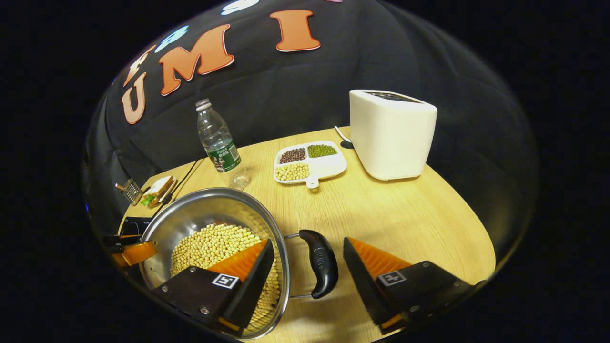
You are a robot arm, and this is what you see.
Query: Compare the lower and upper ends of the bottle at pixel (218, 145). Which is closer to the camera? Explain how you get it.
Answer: Ends: lower (241, 189); upper (202, 99)
Axis, upper to lower (right, down, forward): [0.21, 0.85, 0.48]
Result: Upper
